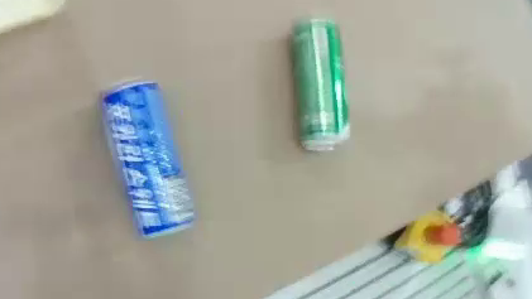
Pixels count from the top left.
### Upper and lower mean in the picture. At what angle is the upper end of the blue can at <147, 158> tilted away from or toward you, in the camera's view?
Away by 7°.

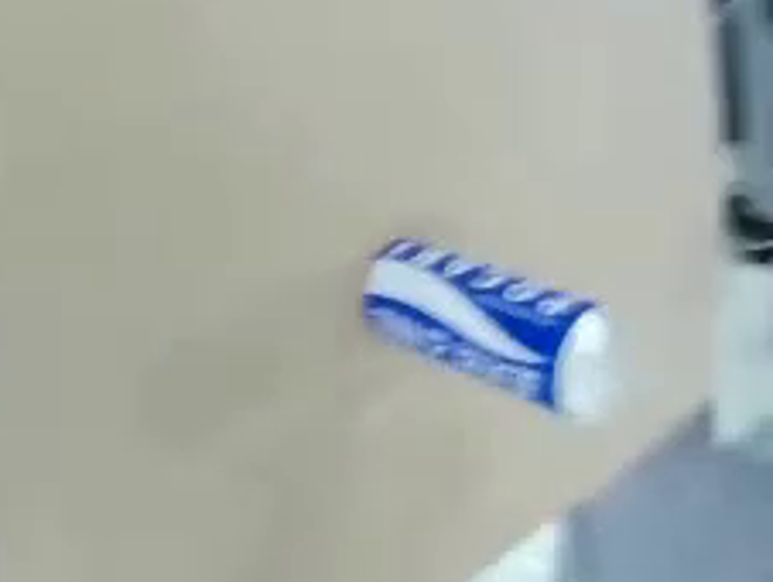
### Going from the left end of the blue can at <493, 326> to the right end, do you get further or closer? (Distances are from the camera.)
Closer.

